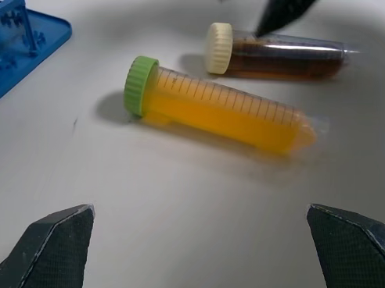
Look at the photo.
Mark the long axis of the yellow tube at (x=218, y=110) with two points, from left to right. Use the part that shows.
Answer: (x=126, y=80) and (x=314, y=143)
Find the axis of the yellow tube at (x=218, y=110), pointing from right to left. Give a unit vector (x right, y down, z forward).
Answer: [-0.94, -0.33, 0.10]
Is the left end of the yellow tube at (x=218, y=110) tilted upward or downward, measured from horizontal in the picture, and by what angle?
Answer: Upward by 19 deg.
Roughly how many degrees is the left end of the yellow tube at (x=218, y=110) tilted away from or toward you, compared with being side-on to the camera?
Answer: Away from me by 3 deg.
